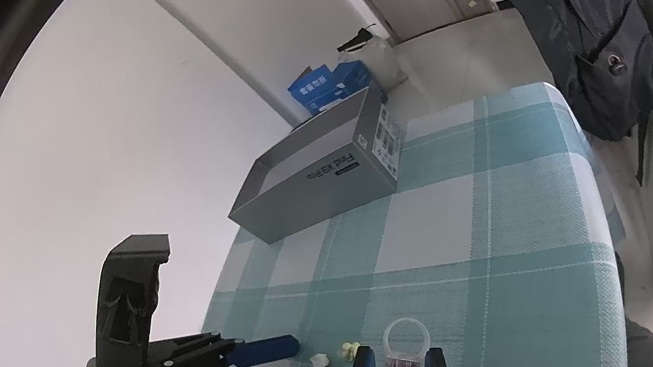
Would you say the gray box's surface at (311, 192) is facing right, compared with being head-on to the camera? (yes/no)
no
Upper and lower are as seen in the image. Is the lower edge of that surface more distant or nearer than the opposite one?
more distant
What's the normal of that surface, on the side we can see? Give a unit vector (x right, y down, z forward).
[-0.21, 0.70, -0.68]
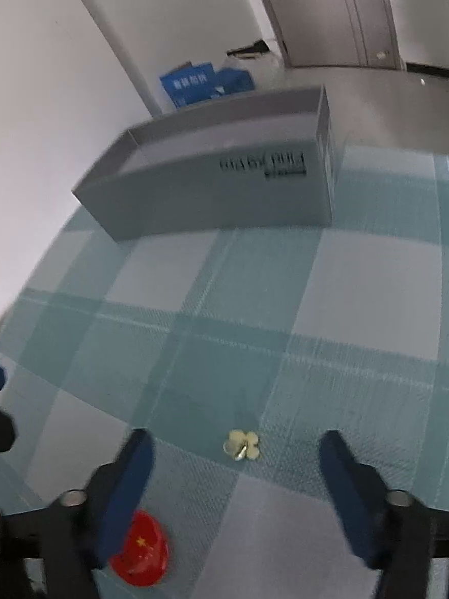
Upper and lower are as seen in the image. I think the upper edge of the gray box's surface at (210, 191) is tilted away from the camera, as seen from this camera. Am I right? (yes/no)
no
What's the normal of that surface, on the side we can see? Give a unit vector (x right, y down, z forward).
[-0.27, 0.83, -0.48]
